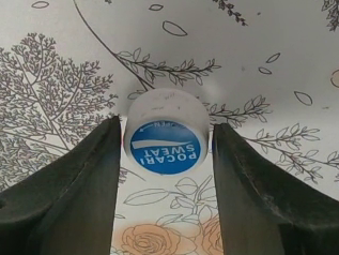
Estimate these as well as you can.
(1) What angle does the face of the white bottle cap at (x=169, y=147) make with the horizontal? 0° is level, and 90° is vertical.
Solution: 3 deg
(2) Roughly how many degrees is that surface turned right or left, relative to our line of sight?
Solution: 4 deg left
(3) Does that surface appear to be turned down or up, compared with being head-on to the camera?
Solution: Down
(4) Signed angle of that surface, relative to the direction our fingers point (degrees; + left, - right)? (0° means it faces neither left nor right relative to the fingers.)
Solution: 3
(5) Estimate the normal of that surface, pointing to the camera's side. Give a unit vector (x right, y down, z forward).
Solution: x=-0.06, y=0.59, z=-0.80
